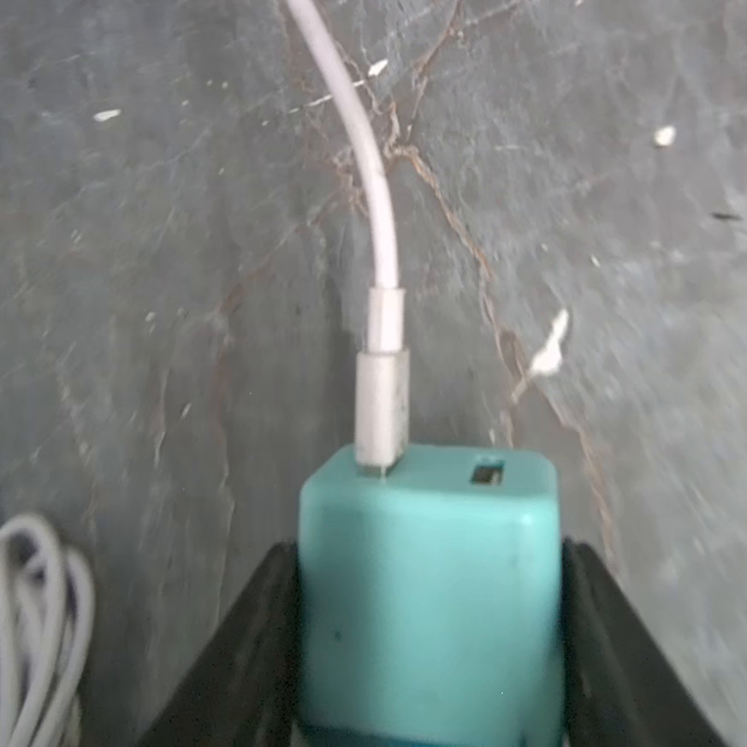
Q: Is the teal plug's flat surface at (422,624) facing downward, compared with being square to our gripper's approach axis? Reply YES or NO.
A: NO
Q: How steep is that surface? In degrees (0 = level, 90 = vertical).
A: 6°.
